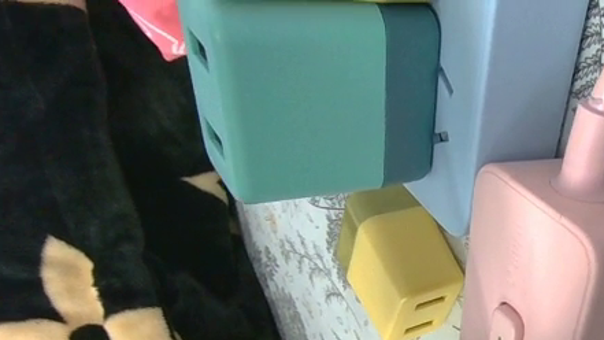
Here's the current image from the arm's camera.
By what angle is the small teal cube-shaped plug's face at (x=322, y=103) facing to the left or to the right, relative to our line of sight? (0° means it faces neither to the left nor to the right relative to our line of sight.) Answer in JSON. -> {"direction": "right", "degrees": 22}
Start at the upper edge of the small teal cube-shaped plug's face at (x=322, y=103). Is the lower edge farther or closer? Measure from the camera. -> Farther.
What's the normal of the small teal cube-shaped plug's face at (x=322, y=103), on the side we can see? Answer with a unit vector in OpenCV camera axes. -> (0.33, 0.42, -0.85)
